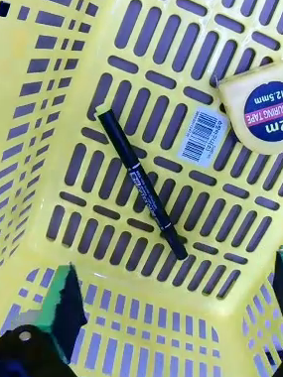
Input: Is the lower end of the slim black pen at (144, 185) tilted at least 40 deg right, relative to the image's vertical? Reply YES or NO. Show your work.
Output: Ends: lower (184, 259); upper (104, 112)
Result: NO
